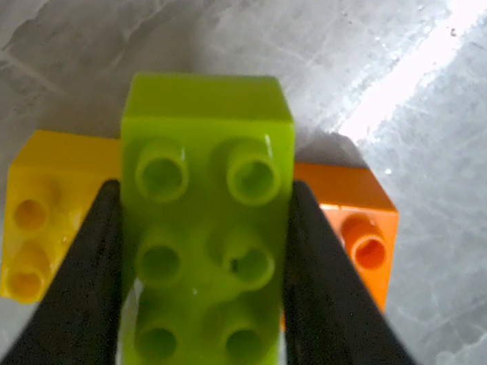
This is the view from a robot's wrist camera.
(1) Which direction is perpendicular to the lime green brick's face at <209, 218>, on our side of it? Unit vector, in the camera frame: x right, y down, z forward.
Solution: [0.09, 0.47, -0.88]
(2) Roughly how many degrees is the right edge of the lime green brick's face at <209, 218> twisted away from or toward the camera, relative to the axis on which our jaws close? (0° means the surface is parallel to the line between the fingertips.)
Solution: 1 deg away from the camera.
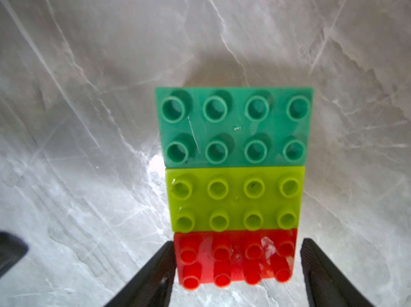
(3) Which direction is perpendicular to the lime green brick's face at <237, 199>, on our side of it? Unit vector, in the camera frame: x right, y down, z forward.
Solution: [-0.11, 0.27, -0.96]
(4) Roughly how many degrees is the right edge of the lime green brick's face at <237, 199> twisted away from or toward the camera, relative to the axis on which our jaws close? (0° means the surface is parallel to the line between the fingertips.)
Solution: 3 deg away from the camera.
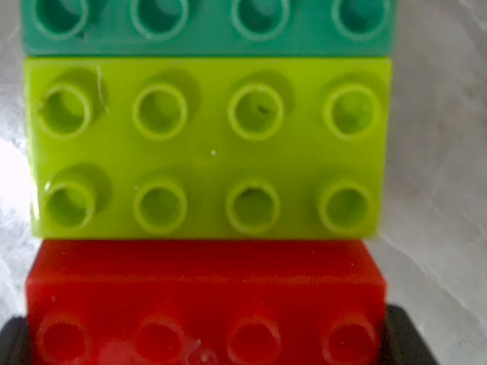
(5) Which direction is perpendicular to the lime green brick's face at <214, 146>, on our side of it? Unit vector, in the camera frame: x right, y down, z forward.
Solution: [0.13, 0.37, -0.92]
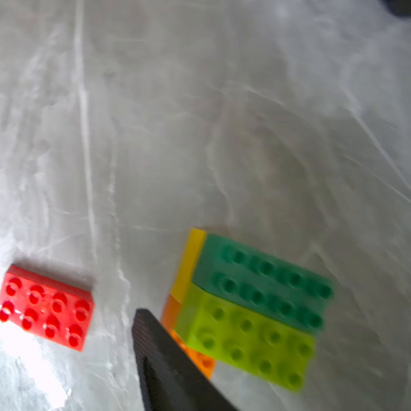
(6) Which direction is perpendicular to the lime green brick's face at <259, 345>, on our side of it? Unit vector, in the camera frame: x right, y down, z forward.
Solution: [0.48, 0.01, -0.88]
